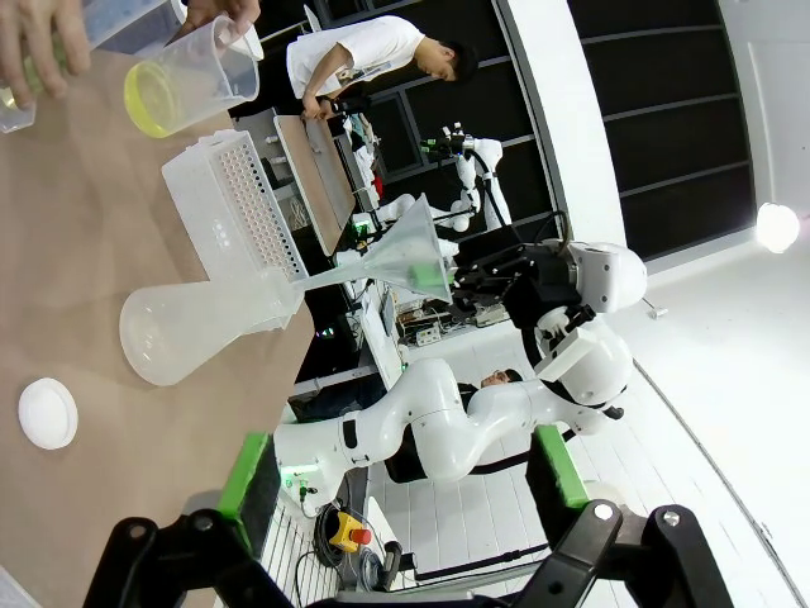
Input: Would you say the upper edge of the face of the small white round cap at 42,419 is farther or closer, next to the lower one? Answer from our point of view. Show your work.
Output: Normal (right, down, forward): (0.96, -0.27, -0.09)
Result: farther
